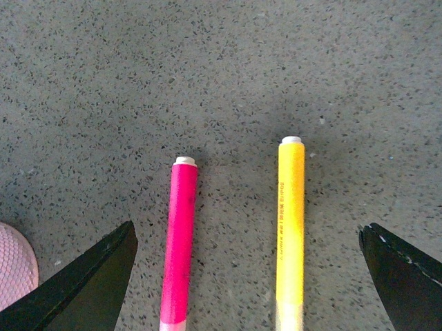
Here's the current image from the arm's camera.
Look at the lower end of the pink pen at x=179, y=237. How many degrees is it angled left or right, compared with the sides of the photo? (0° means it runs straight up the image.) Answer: 4° left
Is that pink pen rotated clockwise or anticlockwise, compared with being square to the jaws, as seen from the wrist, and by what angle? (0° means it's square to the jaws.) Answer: 3° clockwise
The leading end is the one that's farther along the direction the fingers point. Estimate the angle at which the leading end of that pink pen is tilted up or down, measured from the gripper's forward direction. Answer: 53° up
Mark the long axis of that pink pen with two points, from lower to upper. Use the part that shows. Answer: x=172, y=330 and x=185, y=156
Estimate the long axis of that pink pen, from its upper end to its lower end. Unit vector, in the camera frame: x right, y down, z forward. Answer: x=-0.06, y=0.99, z=-0.13
